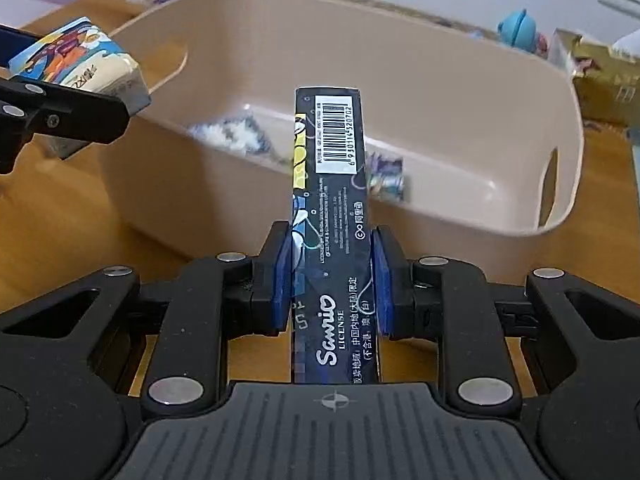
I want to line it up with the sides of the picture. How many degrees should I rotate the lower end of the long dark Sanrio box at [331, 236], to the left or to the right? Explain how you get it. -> Ends: lower [335, 384]; upper [326, 87]
Result: Turn it 2 degrees to the left
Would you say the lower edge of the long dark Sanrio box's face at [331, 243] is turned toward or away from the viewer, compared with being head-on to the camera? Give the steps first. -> Normal (right, down, forward): x=0.04, y=-0.46, z=-0.88
Result: Toward the viewer
